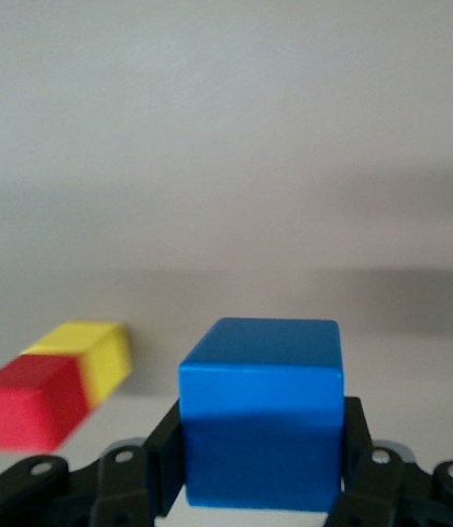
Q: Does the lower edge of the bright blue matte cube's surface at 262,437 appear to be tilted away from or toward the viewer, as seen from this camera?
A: Away from the viewer.
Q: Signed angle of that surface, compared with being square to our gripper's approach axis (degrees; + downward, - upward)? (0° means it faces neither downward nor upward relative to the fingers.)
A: 2
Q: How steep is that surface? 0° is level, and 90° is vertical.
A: 13 degrees.
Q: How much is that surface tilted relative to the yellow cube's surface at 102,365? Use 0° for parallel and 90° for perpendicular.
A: 83 degrees.
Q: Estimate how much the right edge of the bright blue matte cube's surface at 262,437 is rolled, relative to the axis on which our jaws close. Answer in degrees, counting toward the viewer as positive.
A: 2
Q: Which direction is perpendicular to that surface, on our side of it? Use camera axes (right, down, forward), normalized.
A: [-0.20, 0.14, -0.97]
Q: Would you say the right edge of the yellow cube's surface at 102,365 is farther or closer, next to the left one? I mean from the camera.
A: Farther.
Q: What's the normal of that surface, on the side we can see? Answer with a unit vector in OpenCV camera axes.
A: [0.95, 0.00, -0.31]
